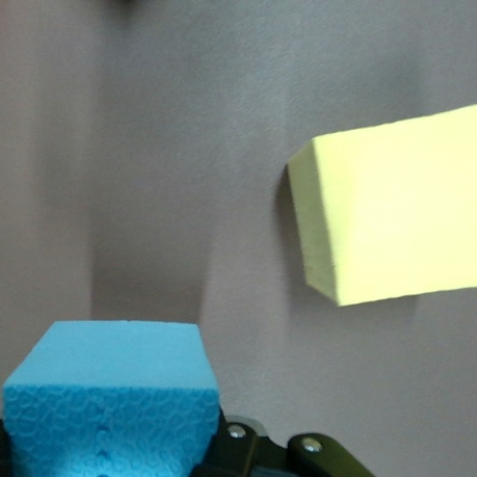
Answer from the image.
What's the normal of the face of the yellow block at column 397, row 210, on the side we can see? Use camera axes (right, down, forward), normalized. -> [0.03, 0.04, -1.00]
